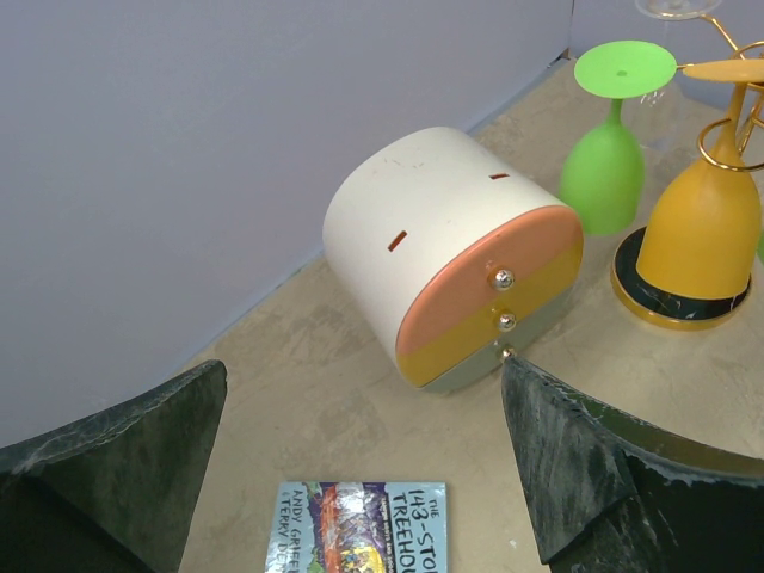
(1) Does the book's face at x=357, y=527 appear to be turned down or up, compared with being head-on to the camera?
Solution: up
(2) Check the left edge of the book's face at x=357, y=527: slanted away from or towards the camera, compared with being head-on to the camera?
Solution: away
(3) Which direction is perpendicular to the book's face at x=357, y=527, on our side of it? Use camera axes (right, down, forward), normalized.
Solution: [-0.23, -0.57, -0.79]
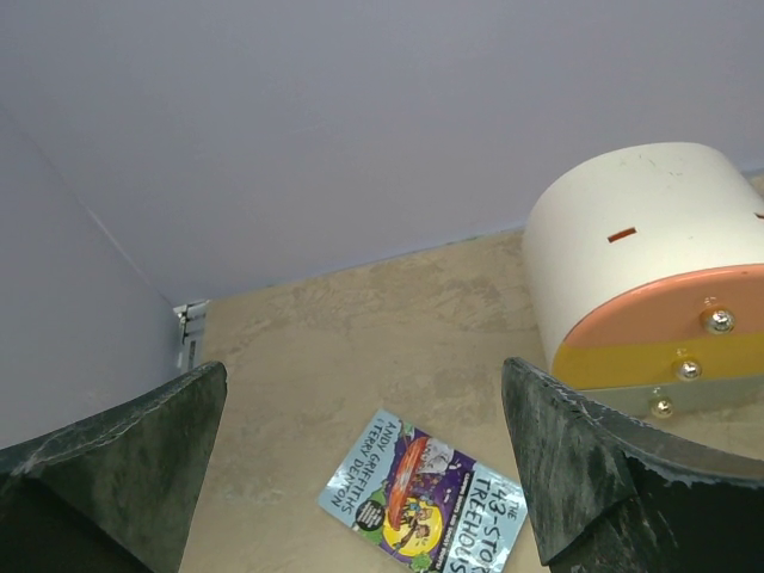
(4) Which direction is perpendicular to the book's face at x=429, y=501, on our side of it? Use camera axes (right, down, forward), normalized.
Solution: [-0.14, -0.66, -0.74]
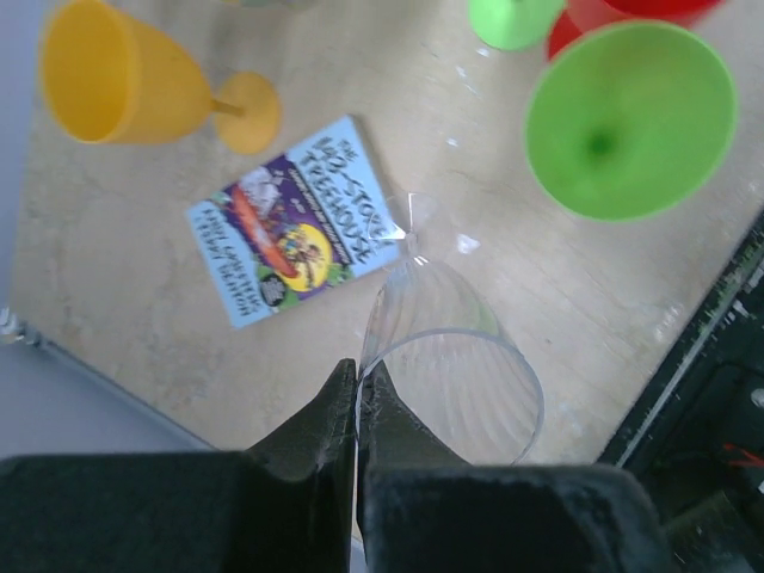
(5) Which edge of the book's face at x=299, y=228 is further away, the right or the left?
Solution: left
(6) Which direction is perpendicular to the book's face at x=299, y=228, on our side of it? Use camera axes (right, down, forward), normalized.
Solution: [-0.36, 0.14, -0.92]
